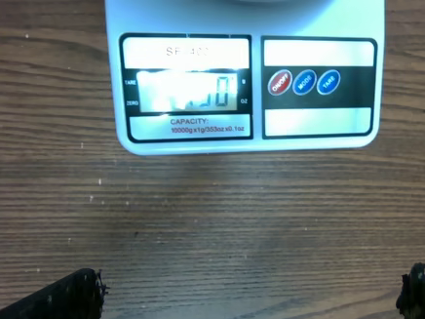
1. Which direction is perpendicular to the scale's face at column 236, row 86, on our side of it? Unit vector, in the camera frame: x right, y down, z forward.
[0.03, 0.13, -0.99]
